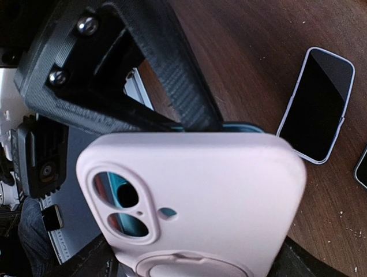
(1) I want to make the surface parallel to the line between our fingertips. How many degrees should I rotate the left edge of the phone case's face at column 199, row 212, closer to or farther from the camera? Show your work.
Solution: Normal (right, down, forward): x=-0.16, y=0.39, z=-0.91
Line between the fingertips: x=1.00, y=-0.02, z=-0.03
Result: turn it closer to the camera by 8 degrees
